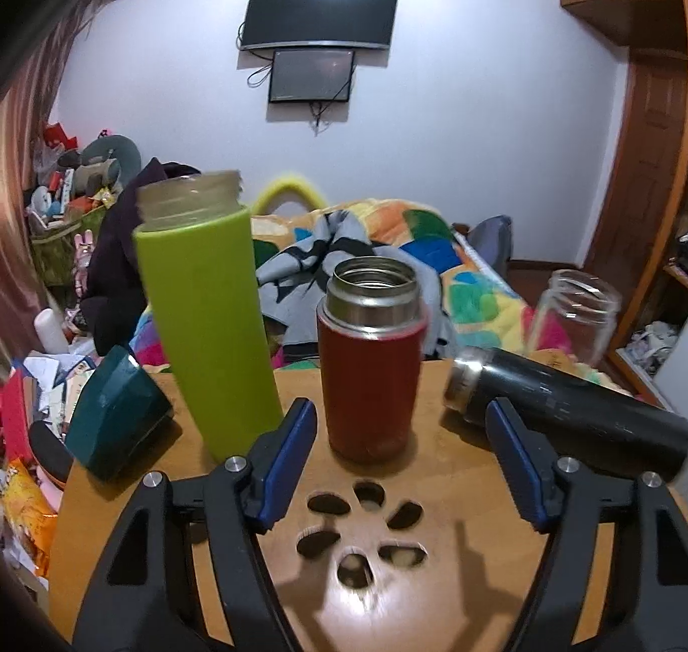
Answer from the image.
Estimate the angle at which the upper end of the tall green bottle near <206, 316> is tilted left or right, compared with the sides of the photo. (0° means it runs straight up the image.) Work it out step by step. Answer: Ends: upper <187, 175>; lower <251, 451>
Result: 13 deg left
